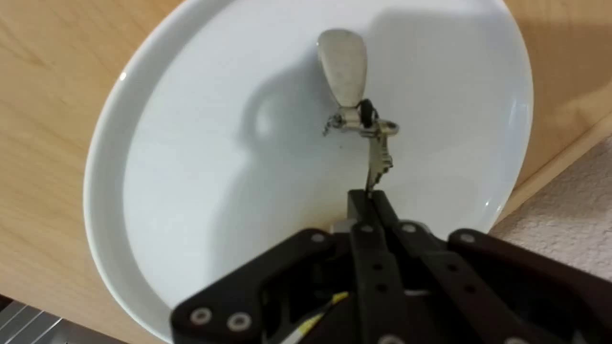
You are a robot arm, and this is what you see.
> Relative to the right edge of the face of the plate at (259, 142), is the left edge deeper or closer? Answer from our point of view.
Closer
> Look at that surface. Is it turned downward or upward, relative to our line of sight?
Down
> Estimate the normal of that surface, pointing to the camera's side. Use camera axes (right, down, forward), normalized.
(0.34, 0.46, -0.82)
